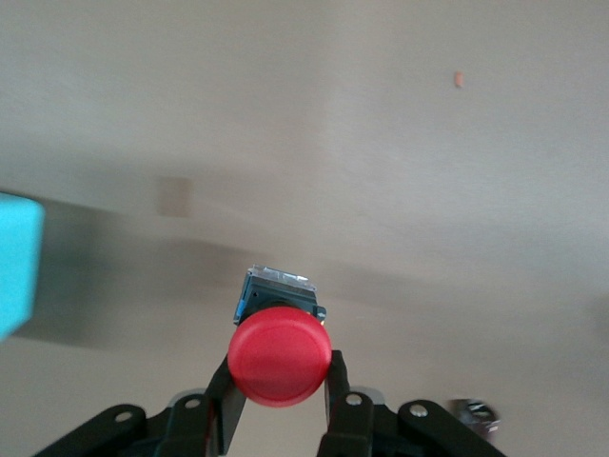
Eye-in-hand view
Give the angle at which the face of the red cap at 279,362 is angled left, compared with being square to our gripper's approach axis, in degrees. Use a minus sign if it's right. -5
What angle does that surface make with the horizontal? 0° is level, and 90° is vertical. 3°
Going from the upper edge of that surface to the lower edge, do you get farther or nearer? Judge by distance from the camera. farther
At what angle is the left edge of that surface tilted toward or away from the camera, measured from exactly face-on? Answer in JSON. {"direction": "none", "degrees": 0}
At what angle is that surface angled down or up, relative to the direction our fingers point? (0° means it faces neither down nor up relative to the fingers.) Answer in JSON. {"direction": "down", "degrees": 2}
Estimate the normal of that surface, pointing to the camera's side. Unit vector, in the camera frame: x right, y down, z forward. [0.07, 0.11, -0.99]
